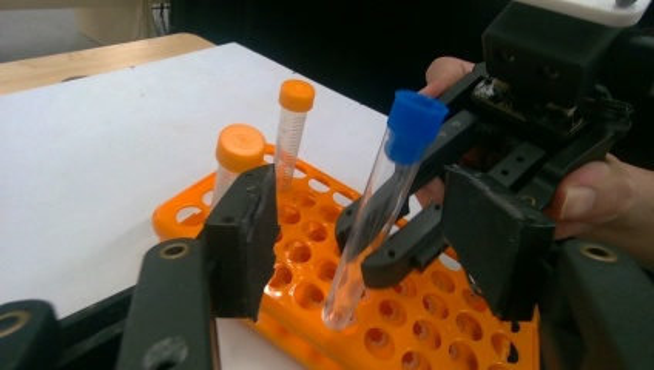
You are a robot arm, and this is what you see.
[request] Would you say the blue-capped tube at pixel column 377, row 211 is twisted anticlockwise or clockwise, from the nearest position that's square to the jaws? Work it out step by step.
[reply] Ends: lower column 329, row 327; upper column 424, row 95
Axis, upper to lower (right, down, forward): (-0.22, 0.80, 0.56)
Fingers: (0.00, -0.32, 0.95)
Result: Clockwise
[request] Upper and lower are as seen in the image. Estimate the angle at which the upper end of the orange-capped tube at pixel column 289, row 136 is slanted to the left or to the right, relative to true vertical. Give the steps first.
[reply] Ends: upper column 299, row 79; lower column 280, row 190
Axis, lower to upper (right, down, forward): (0.21, -0.70, -0.68)
Up: (0.26, -0.74, -0.62)
Result: Left by 3 deg
